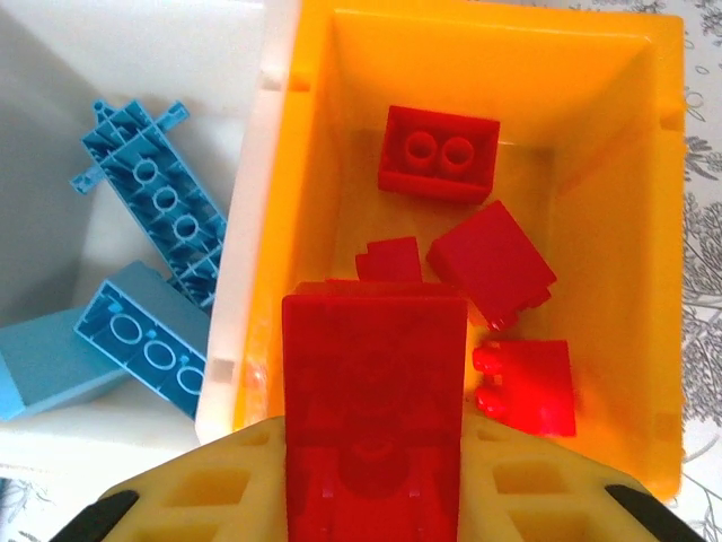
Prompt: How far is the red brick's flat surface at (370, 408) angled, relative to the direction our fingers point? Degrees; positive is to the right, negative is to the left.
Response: 0

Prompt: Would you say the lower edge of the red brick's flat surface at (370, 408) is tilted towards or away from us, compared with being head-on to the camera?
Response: Away

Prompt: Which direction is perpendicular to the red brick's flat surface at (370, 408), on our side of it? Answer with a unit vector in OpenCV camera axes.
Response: x=-0.01, y=0.13, z=-0.99

